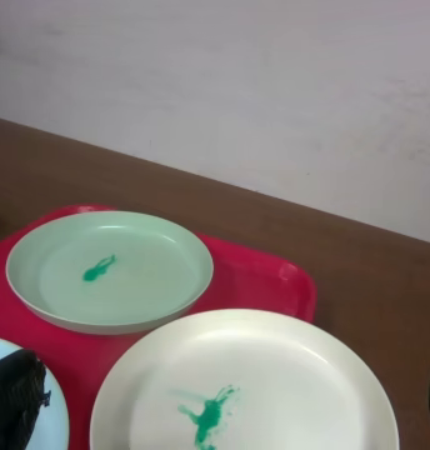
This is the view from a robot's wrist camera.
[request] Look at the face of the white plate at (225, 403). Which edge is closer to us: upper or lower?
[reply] Lower.
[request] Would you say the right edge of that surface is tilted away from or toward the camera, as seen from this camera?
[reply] Away.
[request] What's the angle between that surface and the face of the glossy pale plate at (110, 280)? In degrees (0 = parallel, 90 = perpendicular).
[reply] 2 deg.
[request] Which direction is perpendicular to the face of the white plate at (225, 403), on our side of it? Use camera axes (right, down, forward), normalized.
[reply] [0.12, -0.85, -0.51]
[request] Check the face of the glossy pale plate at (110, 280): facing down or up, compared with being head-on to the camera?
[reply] Up.
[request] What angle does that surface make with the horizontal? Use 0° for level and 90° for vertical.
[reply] 3 deg.
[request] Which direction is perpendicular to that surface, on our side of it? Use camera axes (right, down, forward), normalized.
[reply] [0.15, -0.85, -0.51]
